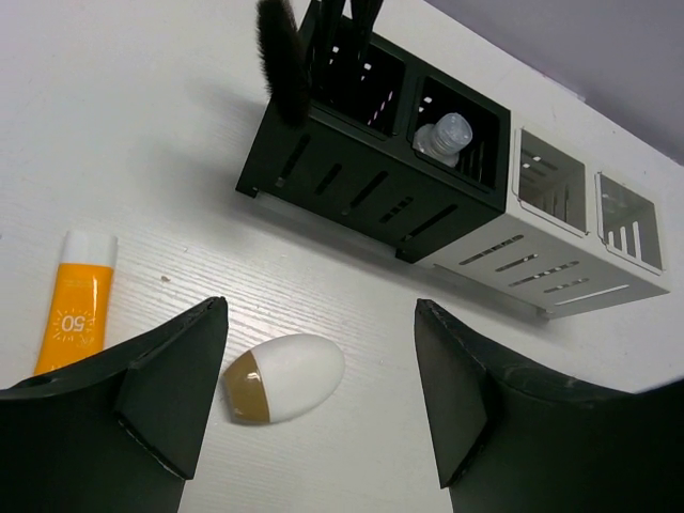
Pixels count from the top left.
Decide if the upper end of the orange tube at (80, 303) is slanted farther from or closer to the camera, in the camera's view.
farther
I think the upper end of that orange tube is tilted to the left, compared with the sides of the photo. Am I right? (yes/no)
no
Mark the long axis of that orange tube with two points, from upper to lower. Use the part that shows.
(93, 233) and (66, 376)
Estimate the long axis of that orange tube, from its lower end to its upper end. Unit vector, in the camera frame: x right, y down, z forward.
[-0.01, -0.94, 0.34]
